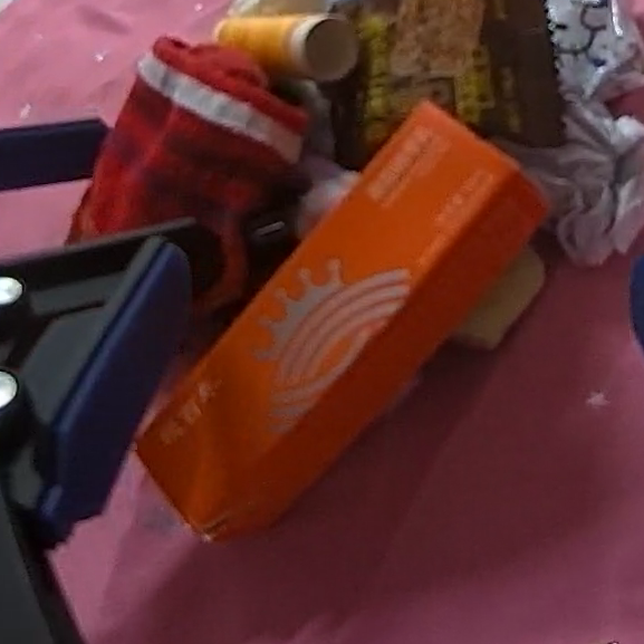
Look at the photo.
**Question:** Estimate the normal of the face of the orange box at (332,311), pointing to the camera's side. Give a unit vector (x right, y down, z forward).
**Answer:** [-0.48, -0.14, -0.87]

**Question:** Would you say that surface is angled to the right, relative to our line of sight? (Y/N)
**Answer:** N

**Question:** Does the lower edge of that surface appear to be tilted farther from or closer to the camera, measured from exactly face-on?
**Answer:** closer to the camera

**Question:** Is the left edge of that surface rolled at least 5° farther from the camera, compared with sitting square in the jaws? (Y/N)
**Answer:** Y

